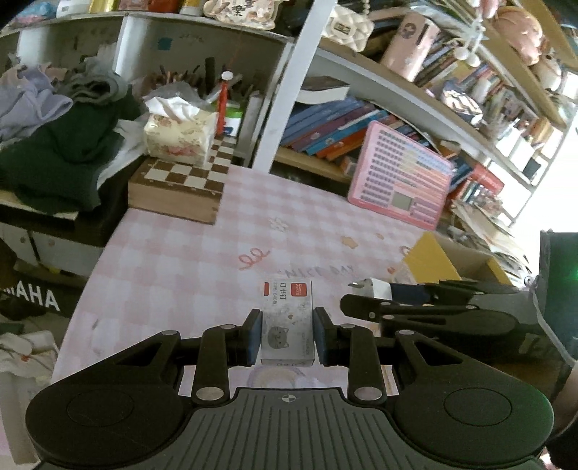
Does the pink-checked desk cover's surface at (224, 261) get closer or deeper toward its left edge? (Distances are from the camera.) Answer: closer
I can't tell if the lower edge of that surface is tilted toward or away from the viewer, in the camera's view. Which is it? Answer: toward
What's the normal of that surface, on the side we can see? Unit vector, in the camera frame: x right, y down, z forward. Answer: [0.35, -0.75, -0.57]
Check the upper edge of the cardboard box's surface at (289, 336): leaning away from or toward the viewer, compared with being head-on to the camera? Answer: away
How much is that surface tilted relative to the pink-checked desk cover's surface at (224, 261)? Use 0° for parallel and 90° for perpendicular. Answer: 21°
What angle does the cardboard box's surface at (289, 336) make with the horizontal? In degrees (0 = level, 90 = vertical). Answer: 21°
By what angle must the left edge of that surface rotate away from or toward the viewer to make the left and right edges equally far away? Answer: turn it 1° away from the viewer
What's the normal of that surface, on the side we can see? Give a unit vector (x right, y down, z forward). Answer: [0.02, -0.68, -0.73]
